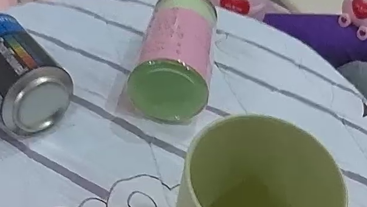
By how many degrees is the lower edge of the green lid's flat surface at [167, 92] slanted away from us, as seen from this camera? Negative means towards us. 36
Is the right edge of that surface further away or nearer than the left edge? nearer
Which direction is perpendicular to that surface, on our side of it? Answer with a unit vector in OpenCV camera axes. [-0.13, 0.60, -0.79]
